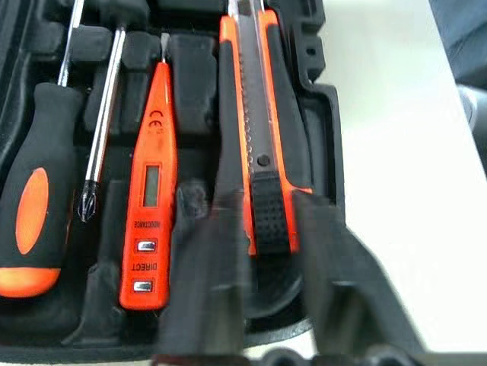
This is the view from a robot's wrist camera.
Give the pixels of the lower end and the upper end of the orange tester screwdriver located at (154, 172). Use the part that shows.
(143, 310) and (166, 33)
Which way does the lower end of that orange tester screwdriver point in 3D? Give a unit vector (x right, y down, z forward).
(0.03, 0.93, -0.36)
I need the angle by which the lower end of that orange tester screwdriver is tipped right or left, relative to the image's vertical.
5 deg left
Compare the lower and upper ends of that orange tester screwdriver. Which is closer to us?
Lower
